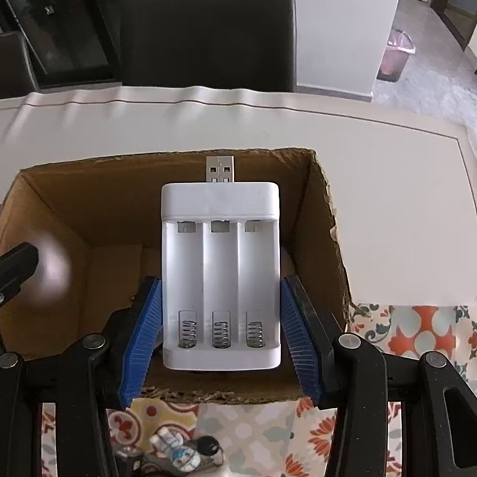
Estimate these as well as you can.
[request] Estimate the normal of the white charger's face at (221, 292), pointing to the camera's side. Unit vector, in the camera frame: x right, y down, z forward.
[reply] (0.03, -0.13, -0.99)
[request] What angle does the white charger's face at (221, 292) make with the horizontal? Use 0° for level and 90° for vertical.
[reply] 15°
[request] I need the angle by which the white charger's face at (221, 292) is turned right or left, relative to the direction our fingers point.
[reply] Left by 2°
